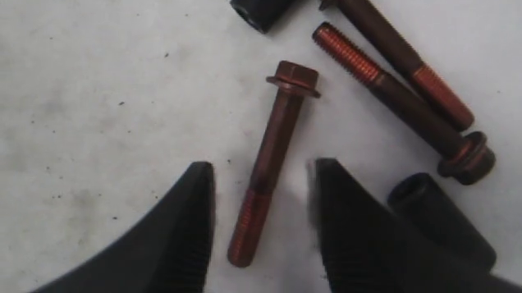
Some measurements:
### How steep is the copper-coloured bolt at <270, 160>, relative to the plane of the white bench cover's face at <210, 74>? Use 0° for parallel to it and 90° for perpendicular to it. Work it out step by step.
Ends: lower <237, 266>; upper <300, 65>
Axis, upper to lower (right, down, forward): [-0.30, 0.94, 0.17]
Other normal: [-0.03, 0.09, -1.00]
Result: 4°

